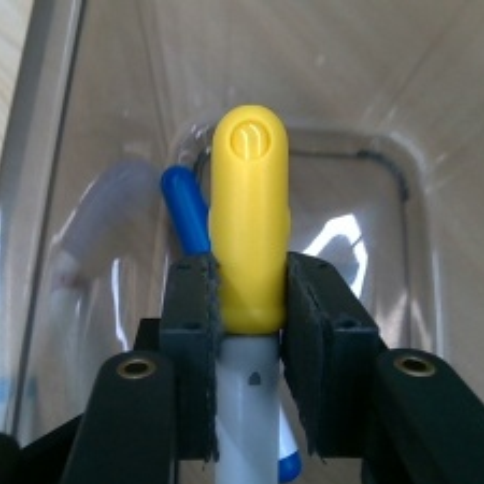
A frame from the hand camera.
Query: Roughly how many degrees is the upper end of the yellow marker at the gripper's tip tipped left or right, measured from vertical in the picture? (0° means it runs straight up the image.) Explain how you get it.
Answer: Ends: upper (249, 106); lower (252, 334)
Result: 1° left
